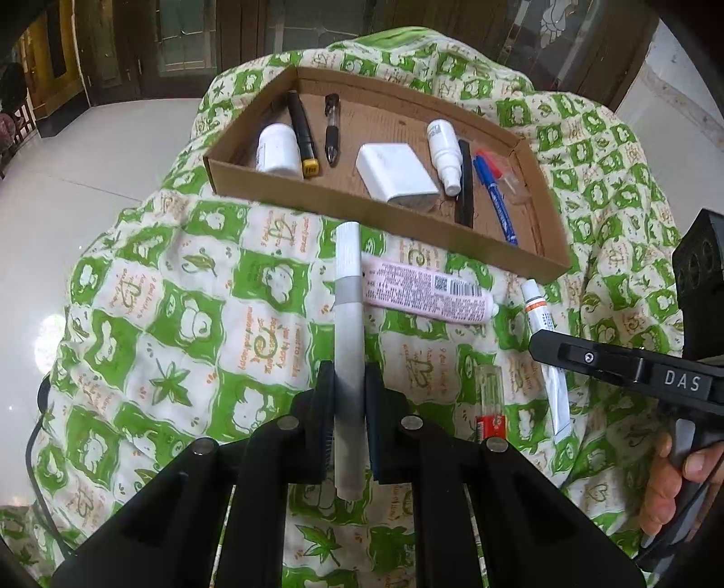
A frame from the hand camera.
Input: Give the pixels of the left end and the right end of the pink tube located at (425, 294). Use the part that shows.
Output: (357, 278) and (493, 310)
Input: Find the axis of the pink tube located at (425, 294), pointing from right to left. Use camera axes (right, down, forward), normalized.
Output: [-0.97, -0.22, -0.07]
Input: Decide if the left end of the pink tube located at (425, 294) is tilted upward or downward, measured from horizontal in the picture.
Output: Up
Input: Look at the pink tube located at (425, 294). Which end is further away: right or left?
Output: Right
